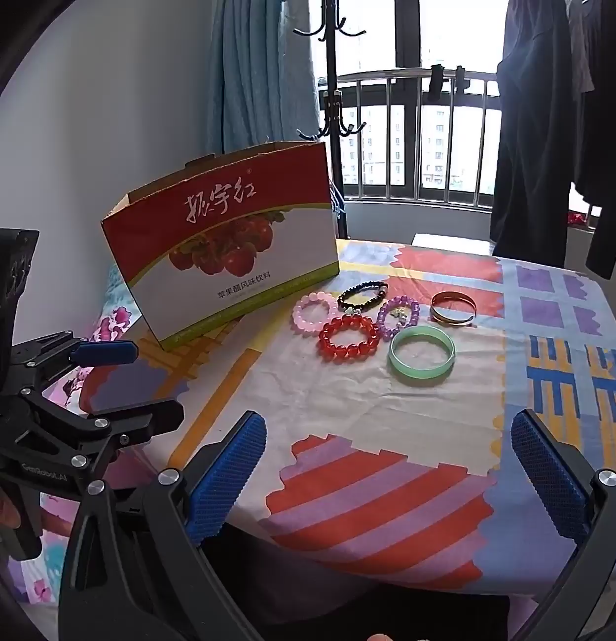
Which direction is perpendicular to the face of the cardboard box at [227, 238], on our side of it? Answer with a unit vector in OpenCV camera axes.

[0.42, 0.51, -0.75]

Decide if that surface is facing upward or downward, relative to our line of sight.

down

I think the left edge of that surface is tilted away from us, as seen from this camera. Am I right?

no

